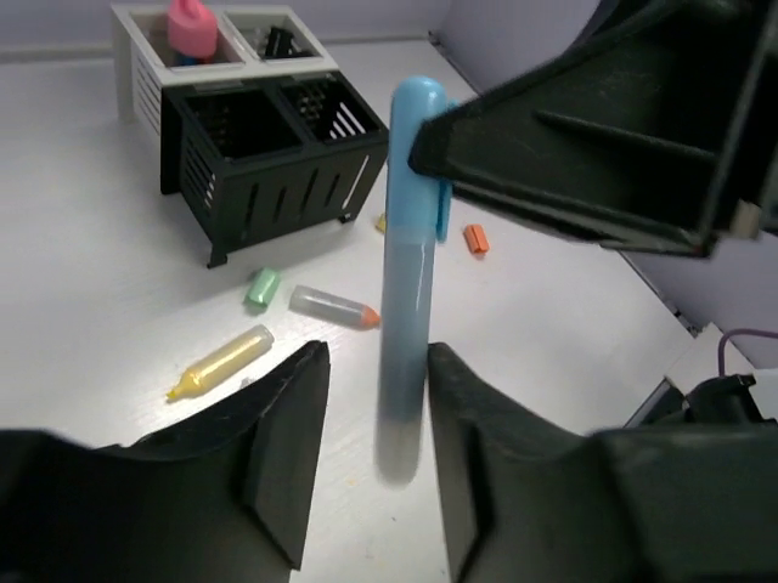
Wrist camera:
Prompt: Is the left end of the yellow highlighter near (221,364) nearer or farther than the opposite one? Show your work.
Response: Ends: left (168,399); right (270,332)
Axis, right to left (right, down, forward): (-0.64, 0.46, -0.62)
Result: Nearer.

